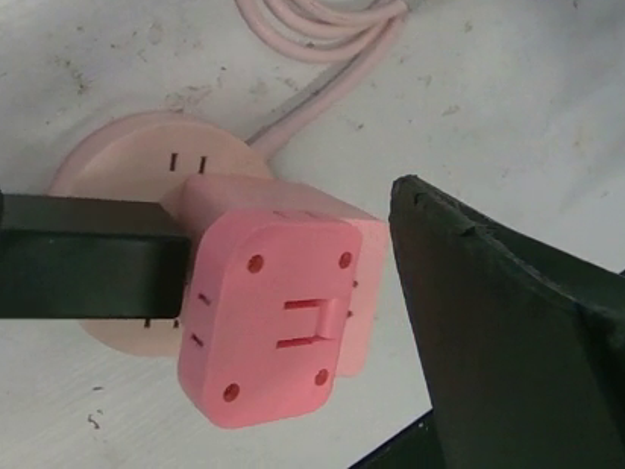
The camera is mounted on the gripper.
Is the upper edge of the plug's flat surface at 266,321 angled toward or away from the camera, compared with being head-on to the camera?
Toward the camera

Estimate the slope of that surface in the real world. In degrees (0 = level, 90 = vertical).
2°

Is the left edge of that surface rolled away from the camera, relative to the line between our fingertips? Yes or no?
No

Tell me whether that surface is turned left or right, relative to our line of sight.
Right

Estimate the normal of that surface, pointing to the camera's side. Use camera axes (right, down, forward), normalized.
[0.52, 0.28, -0.81]

